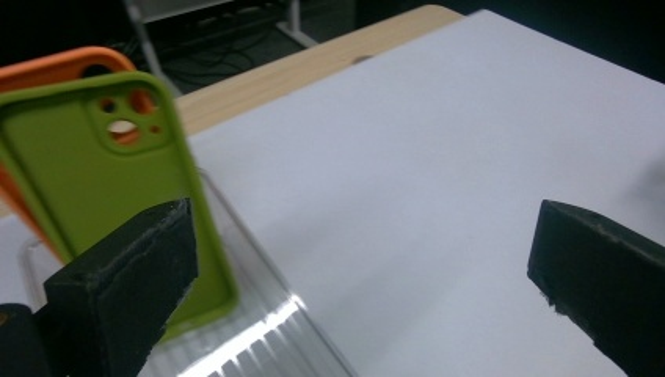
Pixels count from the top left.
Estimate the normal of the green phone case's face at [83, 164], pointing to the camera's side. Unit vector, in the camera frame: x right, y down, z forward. [0.40, 0.40, -0.82]
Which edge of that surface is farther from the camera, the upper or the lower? Lower.
